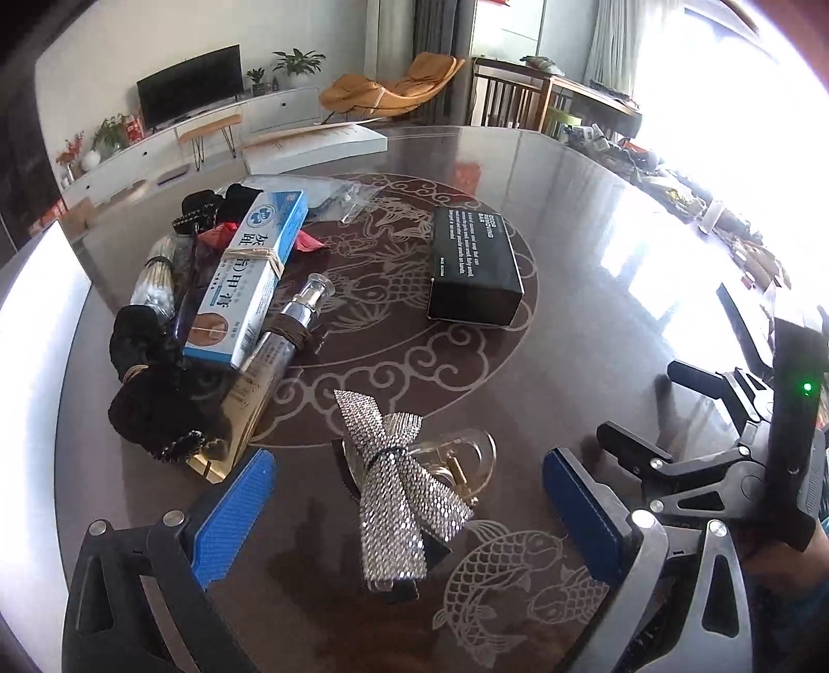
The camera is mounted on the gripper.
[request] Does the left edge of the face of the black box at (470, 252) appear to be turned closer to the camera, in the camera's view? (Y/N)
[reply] Y
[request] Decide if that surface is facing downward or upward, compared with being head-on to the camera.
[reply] up
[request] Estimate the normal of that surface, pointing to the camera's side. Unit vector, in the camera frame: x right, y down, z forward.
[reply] (0.07, -0.63, -0.77)
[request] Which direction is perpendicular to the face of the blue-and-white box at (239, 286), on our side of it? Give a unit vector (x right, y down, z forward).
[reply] (0.05, -0.43, -0.90)
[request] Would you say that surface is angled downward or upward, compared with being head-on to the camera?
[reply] up
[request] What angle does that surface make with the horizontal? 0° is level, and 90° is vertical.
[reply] 13°
